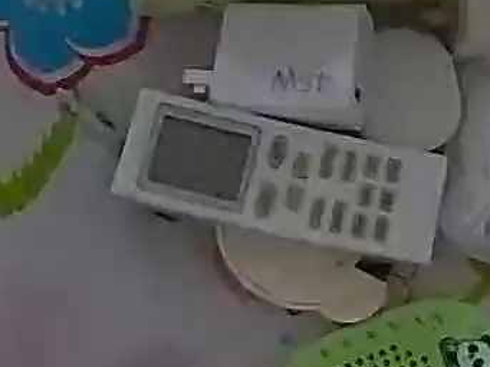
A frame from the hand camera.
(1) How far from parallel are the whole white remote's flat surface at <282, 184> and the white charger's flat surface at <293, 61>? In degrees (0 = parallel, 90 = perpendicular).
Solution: 22 degrees.
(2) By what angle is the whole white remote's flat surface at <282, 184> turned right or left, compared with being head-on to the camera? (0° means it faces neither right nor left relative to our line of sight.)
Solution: Right by 7 degrees.
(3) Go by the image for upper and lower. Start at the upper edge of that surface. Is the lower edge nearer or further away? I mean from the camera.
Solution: Nearer.
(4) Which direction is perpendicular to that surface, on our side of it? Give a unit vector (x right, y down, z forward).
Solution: x=0.08, y=-0.17, z=-0.98
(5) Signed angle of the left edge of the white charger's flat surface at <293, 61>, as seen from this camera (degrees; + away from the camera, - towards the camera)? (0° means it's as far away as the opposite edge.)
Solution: 16
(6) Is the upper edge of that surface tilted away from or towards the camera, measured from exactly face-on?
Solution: Away from the camera.
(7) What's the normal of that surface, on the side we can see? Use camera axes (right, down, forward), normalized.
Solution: x=-0.30, y=-0.20, z=-0.93
